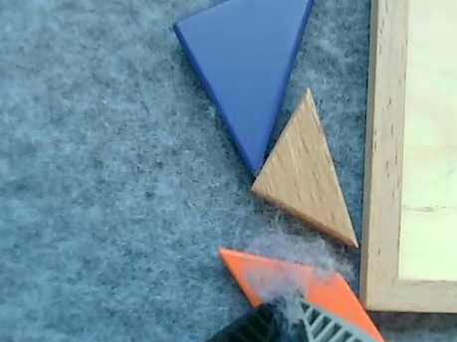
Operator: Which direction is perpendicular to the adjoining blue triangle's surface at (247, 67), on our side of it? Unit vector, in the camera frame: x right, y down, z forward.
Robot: [-0.02, -0.22, -0.98]
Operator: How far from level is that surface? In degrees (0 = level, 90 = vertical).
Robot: 3 degrees
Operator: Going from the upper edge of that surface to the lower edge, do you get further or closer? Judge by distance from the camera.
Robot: Closer
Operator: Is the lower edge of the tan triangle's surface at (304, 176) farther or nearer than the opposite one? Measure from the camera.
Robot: Nearer
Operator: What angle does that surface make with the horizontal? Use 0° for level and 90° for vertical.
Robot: 1 degree
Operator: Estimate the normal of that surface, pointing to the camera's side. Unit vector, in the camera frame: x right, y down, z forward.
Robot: [-0.07, -0.23, -0.97]
